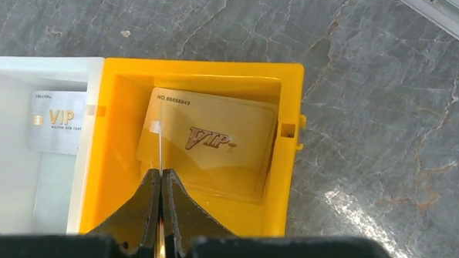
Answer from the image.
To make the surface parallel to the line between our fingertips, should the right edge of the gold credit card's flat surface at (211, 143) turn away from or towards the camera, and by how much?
turn it away from the camera by 21 deg
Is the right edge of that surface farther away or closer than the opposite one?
closer
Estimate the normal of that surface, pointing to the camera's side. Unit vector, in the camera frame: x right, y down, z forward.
x=-0.18, y=-0.05, z=-0.98
